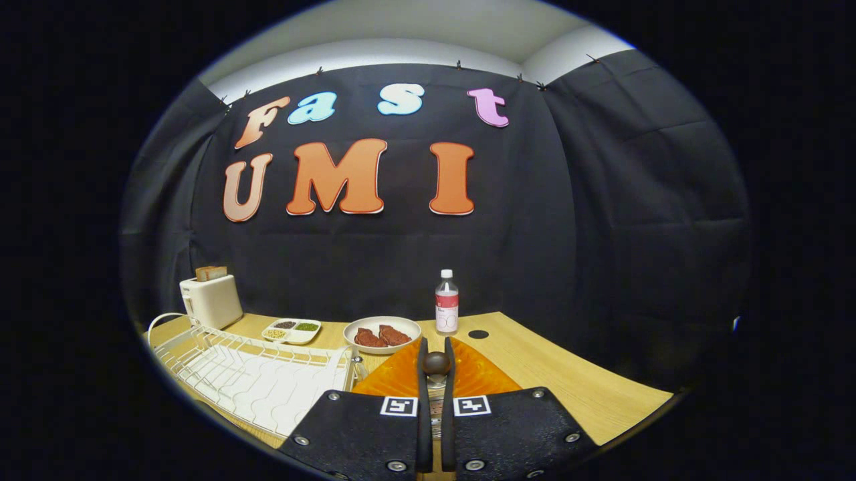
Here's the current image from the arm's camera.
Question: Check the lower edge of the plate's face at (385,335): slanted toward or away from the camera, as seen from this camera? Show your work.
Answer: Normal (right, down, forward): (0.01, -1.00, -0.05)
Result: Toward the camera.

